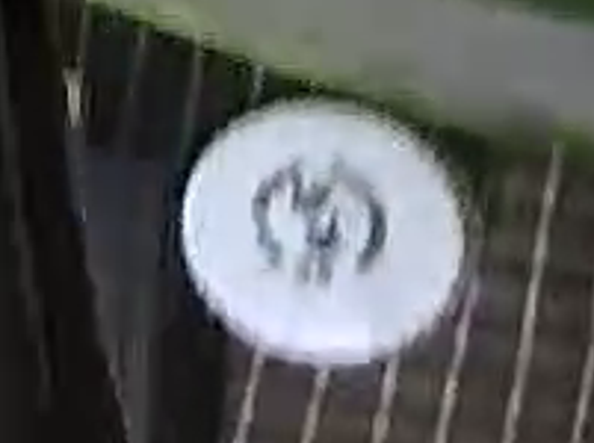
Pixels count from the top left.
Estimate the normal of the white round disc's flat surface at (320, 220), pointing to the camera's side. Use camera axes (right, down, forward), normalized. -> [-0.25, 0.03, -0.97]
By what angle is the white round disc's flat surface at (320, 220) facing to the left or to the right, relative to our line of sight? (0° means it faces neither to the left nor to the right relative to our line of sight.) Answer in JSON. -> {"direction": "left", "degrees": 14}
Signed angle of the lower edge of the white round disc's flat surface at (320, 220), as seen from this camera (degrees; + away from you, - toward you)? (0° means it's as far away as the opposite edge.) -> 2
